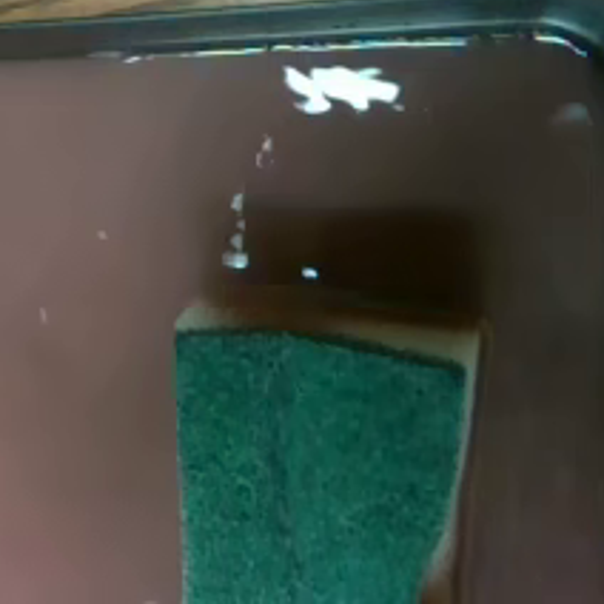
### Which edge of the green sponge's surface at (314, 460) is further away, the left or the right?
The left edge.

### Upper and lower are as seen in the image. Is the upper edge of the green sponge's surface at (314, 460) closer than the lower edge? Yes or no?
Yes.

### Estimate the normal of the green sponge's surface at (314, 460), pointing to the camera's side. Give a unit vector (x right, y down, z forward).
(-0.16, 0.31, -0.94)

